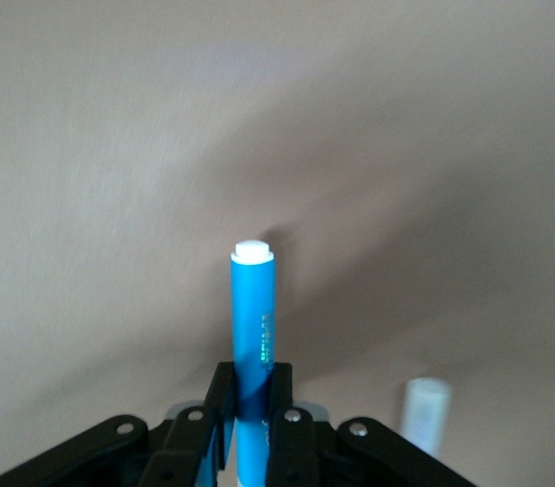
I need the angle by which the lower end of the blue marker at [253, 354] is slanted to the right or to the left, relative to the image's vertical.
To the left by 1 degree.
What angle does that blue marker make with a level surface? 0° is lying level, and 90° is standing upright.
4 degrees.
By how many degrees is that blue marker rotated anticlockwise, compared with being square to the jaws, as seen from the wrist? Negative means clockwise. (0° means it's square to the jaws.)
-2
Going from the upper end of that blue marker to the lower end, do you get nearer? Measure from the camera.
No.
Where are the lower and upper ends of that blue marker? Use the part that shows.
[251, 486] and [254, 240]
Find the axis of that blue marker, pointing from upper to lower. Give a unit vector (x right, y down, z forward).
[-0.03, 0.96, 0.27]
